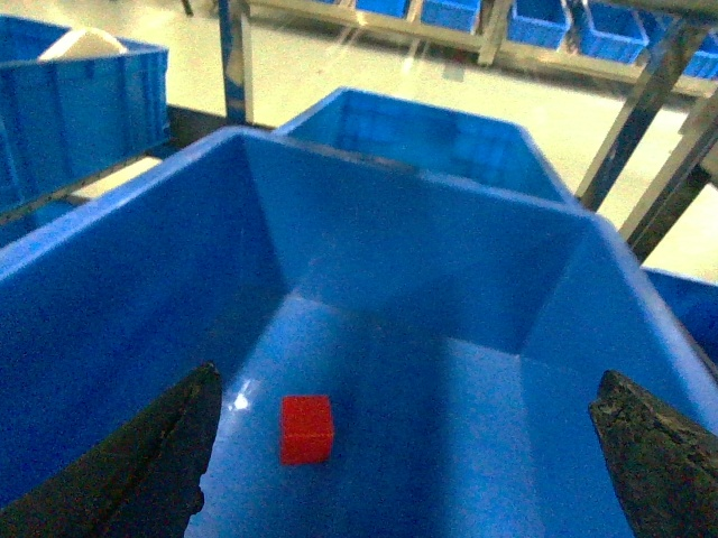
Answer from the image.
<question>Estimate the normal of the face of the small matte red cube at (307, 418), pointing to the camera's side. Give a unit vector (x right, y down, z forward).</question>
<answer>[0.16, -0.81, -0.56]</answer>
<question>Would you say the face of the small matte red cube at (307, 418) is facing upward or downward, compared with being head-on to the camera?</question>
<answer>Up</answer>
